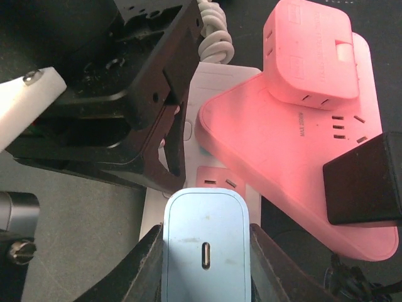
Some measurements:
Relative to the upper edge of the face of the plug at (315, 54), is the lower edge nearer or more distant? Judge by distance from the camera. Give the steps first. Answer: Normal (right, down, forward): [0.18, -0.26, -0.95]
Result: nearer
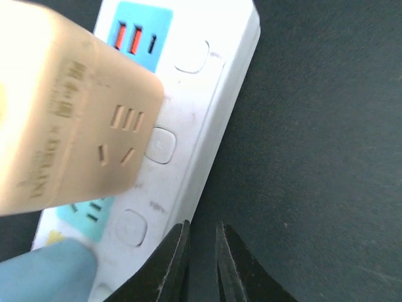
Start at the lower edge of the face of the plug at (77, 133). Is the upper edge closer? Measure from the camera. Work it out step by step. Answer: Normal (right, down, forward): [0.87, 0.37, -0.32]
Result: yes
